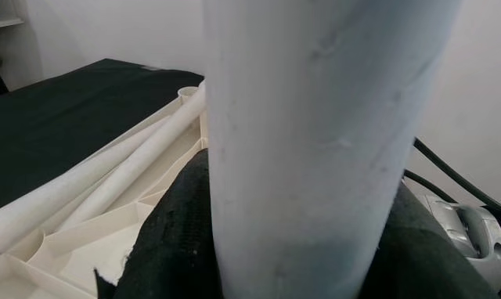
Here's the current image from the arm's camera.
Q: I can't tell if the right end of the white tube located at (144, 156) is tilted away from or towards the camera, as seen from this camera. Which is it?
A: away
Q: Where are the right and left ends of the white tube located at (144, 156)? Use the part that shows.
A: (211, 90) and (65, 234)
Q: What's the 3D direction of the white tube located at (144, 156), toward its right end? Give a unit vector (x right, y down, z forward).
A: (0.37, -0.60, 0.71)
